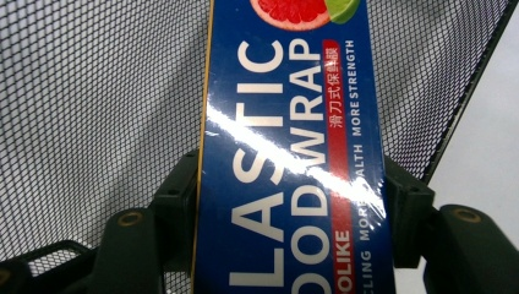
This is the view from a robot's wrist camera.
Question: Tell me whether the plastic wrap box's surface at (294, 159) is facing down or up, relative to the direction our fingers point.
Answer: Up.

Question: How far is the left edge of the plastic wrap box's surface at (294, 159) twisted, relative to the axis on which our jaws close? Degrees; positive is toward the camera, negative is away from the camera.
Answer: -3

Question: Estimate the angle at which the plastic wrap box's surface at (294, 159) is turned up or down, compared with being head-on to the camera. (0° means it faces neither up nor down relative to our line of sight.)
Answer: Up by 13°.

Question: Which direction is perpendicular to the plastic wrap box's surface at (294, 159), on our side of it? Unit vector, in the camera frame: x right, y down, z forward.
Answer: [-0.05, -0.27, -0.96]

